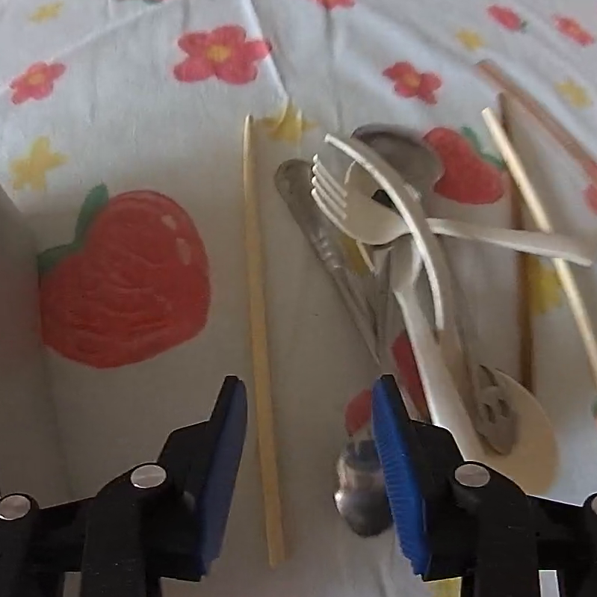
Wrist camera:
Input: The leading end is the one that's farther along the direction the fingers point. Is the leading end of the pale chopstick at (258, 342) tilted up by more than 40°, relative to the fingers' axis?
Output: Yes
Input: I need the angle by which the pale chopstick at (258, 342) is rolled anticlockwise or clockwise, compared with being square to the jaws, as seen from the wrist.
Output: 7° anticlockwise
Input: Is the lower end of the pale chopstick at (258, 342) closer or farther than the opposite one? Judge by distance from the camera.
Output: Closer
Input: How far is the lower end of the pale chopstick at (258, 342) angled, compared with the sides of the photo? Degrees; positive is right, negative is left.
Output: 4
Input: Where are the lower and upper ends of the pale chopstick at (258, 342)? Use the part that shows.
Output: (278, 567) and (248, 116)
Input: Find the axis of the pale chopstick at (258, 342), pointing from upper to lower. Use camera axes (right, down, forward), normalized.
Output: [0.09, 0.93, -0.34]
